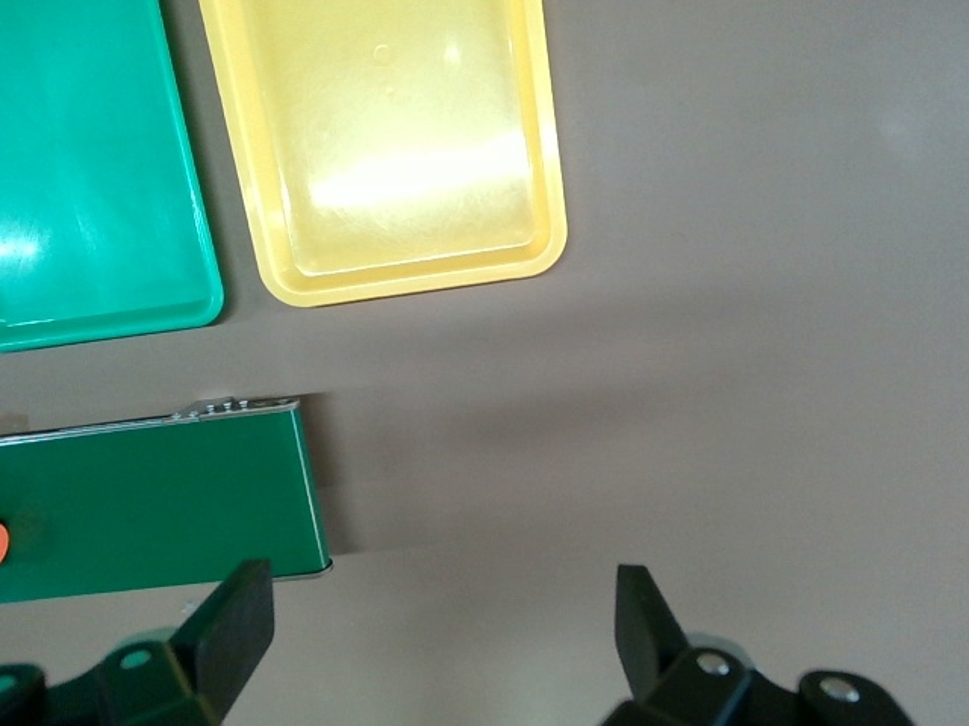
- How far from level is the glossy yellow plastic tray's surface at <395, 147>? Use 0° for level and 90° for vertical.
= 0°.
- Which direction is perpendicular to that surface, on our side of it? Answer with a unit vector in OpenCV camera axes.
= x=-0.03, y=0.22, z=-0.98
